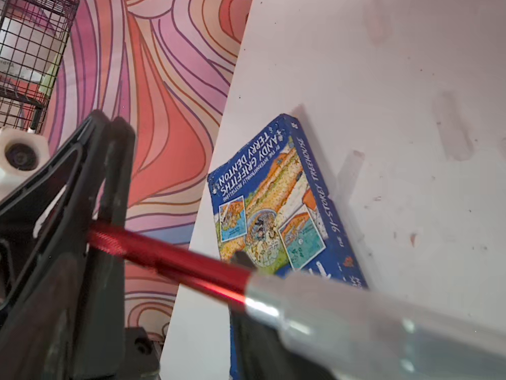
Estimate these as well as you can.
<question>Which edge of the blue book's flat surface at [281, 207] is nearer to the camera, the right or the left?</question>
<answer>right</answer>
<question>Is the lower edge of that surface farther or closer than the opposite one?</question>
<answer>closer</answer>
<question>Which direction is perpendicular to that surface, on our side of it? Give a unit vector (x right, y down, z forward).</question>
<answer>(-0.73, -0.23, -0.64)</answer>
